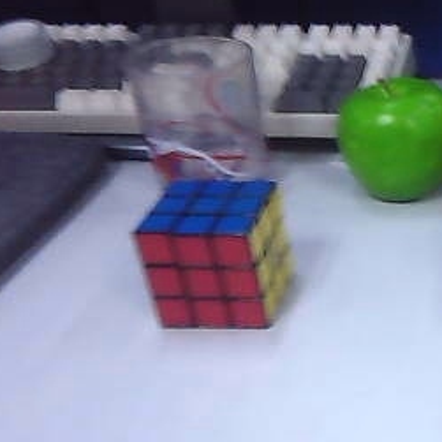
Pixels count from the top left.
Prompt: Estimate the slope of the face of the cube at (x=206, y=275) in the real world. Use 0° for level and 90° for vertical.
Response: 89°

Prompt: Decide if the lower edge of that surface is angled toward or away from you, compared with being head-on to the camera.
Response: away from me

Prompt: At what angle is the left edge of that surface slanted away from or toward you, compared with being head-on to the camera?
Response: away from me by 20°

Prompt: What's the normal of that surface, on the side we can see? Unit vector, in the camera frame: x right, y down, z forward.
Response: (-0.28, 0.49, -0.82)

